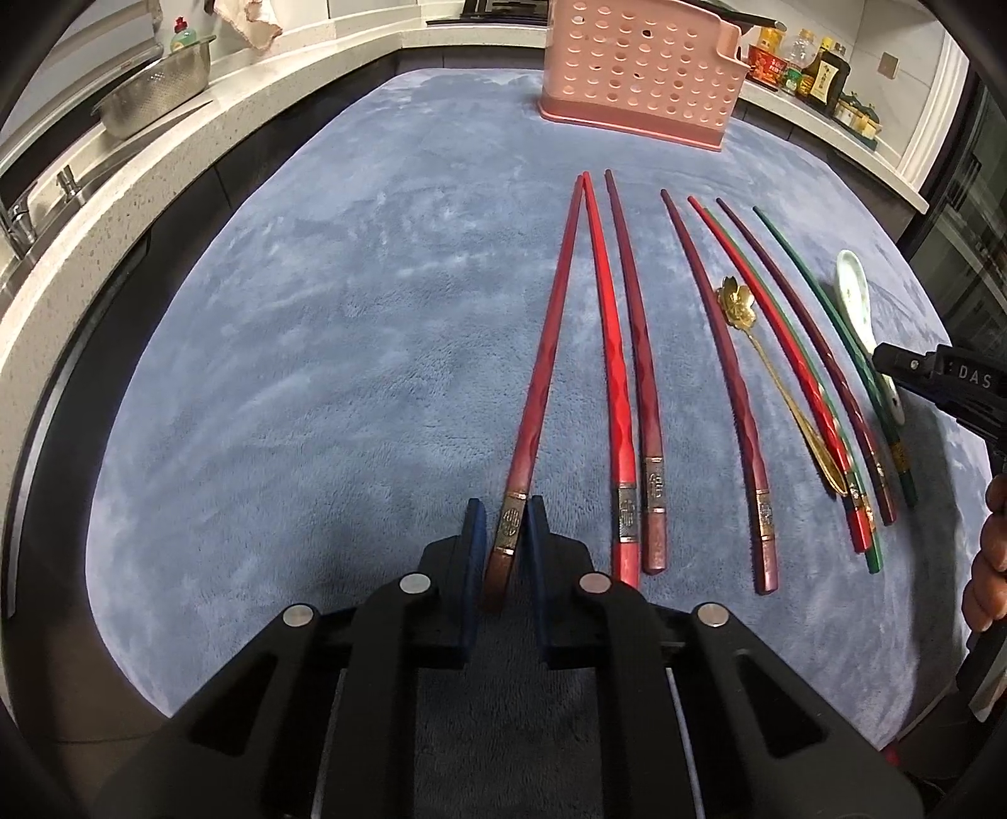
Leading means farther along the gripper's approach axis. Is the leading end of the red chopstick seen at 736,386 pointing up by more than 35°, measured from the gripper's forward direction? Yep.
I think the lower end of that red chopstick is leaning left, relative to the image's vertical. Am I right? Nope.
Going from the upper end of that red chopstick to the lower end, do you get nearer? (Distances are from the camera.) Yep.
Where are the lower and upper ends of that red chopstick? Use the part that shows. 767,593 and 662,190
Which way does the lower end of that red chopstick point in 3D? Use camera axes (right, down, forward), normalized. (-0.05, 0.89, -0.46)
